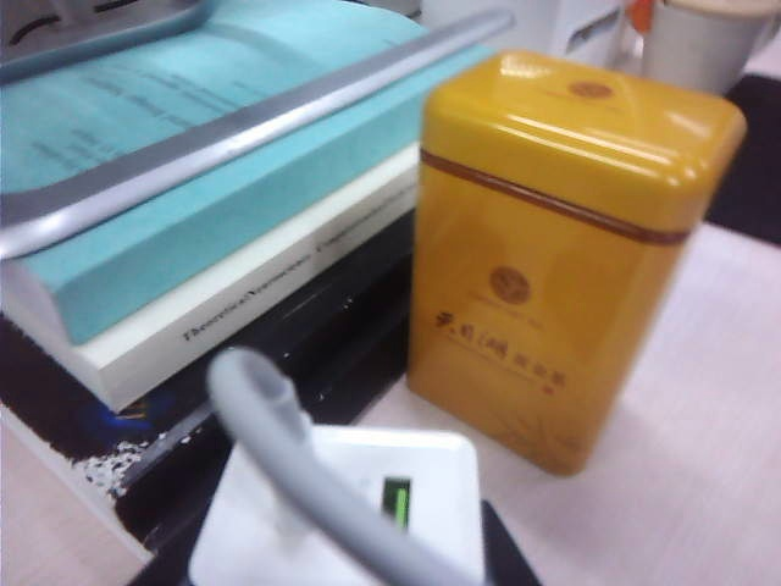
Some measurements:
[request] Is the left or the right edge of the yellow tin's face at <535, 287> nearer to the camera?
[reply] the right edge
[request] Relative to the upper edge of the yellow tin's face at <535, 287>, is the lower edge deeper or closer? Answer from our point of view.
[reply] deeper
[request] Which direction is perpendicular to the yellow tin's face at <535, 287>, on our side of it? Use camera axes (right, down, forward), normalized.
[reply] (-0.58, 0.55, -0.60)
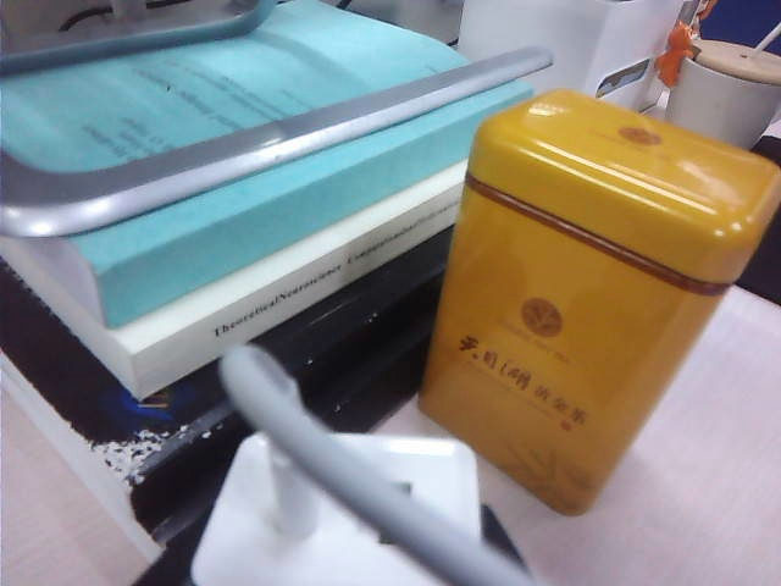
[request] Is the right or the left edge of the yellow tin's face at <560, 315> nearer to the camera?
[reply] the right edge
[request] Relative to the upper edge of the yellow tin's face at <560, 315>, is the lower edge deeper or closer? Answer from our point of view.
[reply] deeper
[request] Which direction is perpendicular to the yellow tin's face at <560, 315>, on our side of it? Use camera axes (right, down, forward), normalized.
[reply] (-0.64, 0.44, -0.63)
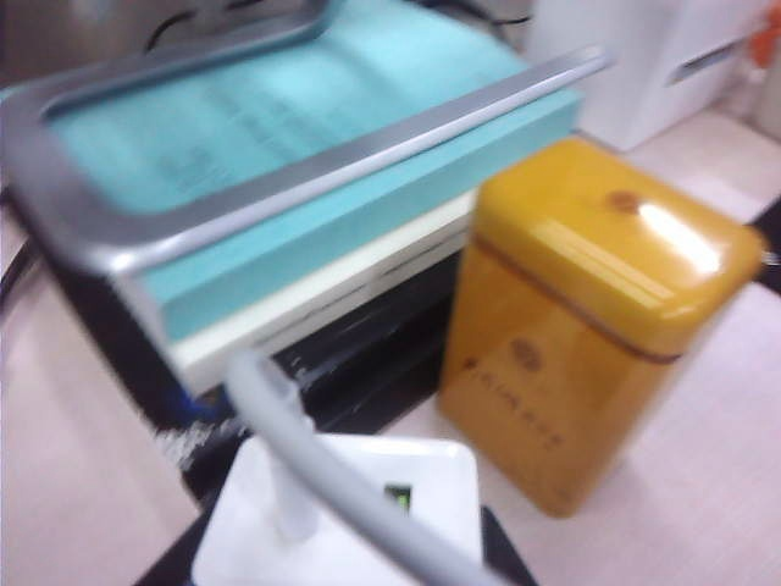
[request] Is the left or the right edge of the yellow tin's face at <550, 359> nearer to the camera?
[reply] the right edge
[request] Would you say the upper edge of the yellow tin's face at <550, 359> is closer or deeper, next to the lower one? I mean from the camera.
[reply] closer
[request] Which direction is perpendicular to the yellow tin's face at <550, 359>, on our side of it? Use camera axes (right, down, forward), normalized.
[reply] (-0.76, 0.46, -0.47)
